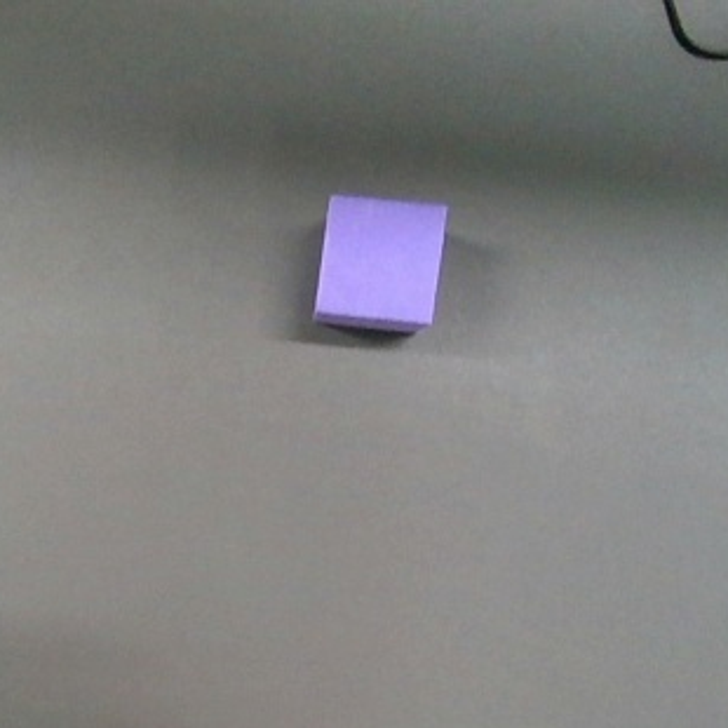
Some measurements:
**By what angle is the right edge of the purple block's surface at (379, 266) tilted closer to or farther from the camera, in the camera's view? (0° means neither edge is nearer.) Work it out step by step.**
Normal (right, down, forward): [0.06, -0.03, -1.00]
Result: 4 deg farther

